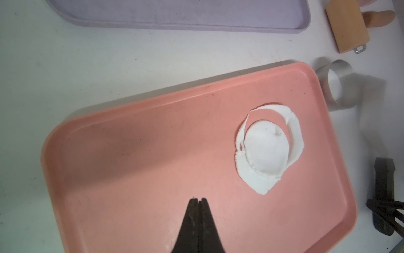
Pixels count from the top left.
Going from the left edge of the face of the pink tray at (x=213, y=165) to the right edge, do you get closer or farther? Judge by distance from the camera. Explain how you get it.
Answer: Normal (right, down, forward): x=0.25, y=-0.08, z=-0.96
Result: farther
